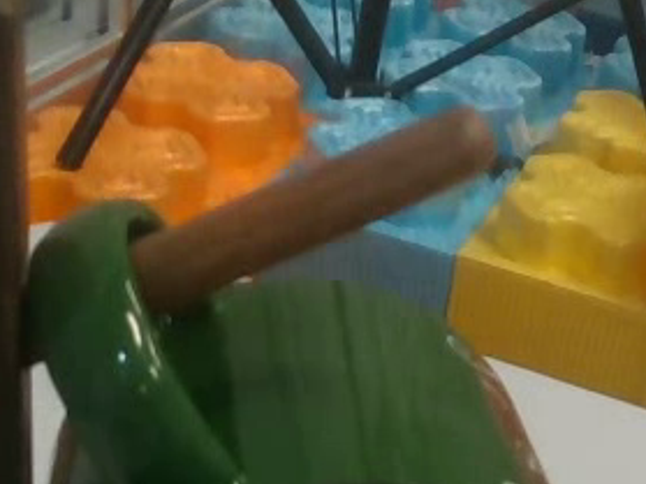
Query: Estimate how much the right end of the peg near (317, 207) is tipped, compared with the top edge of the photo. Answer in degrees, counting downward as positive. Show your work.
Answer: Ends: right (490, 127); left (142, 287)
Result: -25
